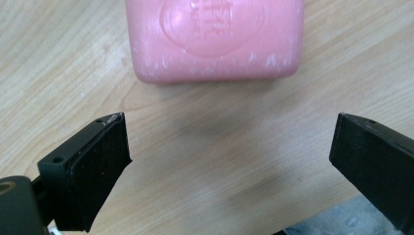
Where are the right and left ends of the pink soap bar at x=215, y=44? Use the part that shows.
x=302, y=40 and x=131, y=49
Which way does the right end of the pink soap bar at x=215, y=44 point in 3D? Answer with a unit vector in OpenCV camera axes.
x=1.00, y=-0.03, z=-0.08
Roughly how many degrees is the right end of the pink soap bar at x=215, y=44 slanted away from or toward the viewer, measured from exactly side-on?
Toward the viewer by 2°.
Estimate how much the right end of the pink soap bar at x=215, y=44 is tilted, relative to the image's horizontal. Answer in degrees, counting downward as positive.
-3
